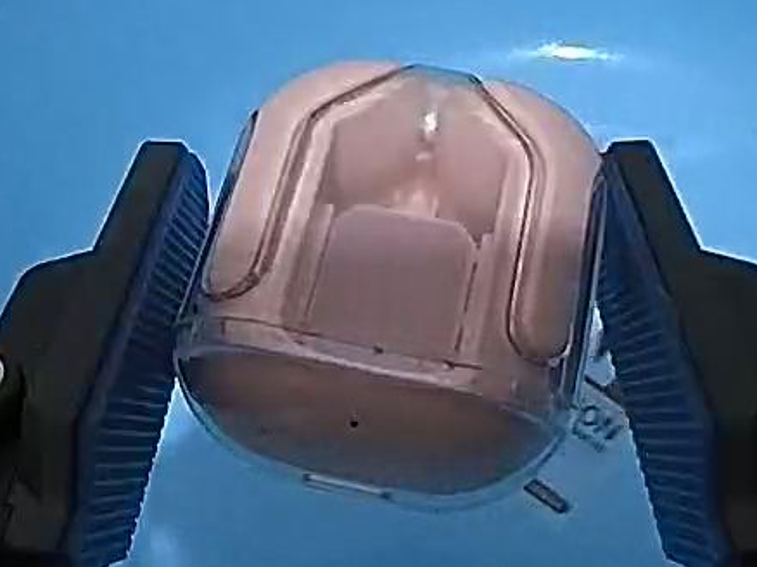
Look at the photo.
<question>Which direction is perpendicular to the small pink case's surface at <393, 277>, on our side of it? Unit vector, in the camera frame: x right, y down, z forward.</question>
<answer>(0.06, -0.39, -0.92)</answer>
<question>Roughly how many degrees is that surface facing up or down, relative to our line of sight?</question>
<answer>up by 23 degrees</answer>
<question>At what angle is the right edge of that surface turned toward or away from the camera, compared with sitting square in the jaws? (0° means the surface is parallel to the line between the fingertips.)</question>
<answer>away from the camera by 4 degrees</answer>
